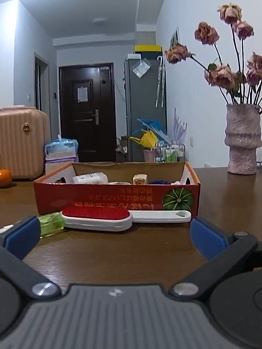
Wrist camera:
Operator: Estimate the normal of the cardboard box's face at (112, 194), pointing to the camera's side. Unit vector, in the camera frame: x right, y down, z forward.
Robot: (-0.11, 0.25, -0.96)
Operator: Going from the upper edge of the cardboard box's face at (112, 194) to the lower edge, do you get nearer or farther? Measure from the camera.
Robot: farther
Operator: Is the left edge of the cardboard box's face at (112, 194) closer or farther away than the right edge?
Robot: farther away
